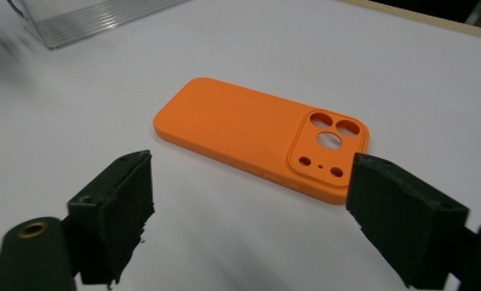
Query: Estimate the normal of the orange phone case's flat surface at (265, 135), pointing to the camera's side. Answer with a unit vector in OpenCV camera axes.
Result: (0.01, -0.66, -0.75)
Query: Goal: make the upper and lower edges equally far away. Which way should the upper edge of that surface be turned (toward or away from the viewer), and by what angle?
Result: Turn it toward the viewer by 44 deg
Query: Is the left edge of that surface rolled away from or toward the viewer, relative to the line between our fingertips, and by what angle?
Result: Away from the viewer by 3 deg
